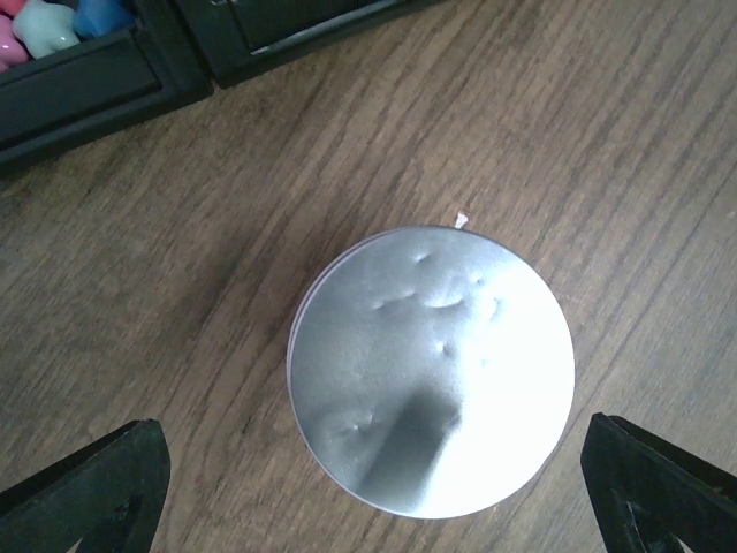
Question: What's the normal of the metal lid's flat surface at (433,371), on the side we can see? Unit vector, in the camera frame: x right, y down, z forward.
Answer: (0.05, -0.06, -1.00)

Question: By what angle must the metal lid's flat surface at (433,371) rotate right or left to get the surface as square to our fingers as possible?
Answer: Turn it left by 4 deg.

